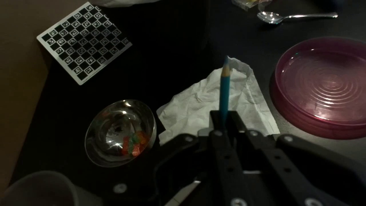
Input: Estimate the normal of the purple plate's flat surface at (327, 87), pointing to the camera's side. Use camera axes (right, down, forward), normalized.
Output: x=-0.22, y=-0.54, z=-0.81
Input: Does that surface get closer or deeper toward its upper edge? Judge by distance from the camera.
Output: deeper
